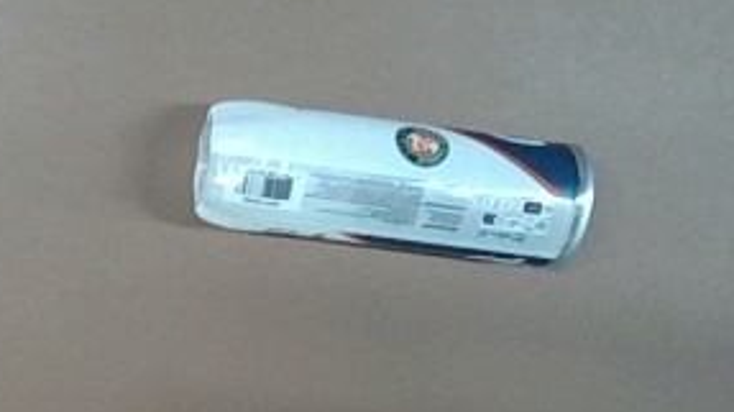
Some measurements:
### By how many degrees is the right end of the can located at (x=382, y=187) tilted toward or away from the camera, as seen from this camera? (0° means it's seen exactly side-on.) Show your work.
Ends: right (x=591, y=215); left (x=194, y=161)
Axis, left to right (right, down, forward): [0.95, 0.14, 0.27]
Result: Away from the camera by 17°

